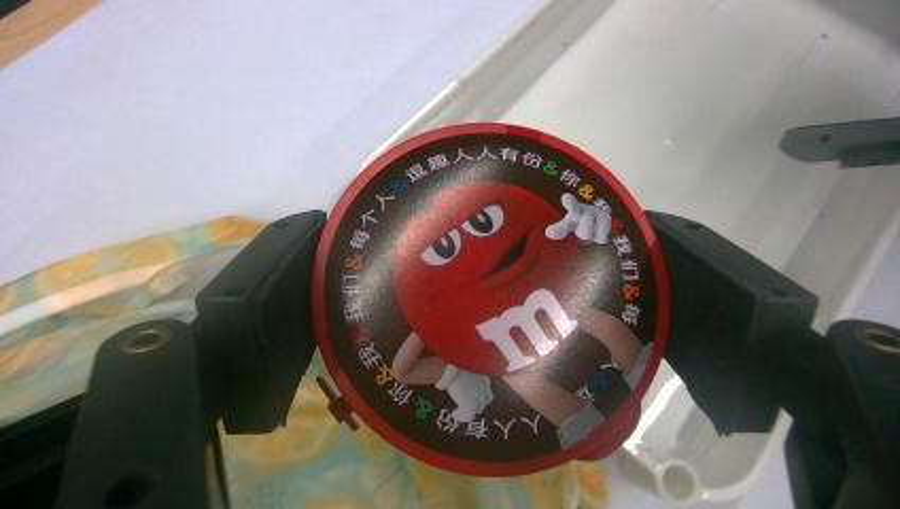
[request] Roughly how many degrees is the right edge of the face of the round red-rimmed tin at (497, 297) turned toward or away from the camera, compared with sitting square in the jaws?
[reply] 0°.
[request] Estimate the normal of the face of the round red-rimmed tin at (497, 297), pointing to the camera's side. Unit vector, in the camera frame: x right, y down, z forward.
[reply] [0.00, -0.19, -0.98]
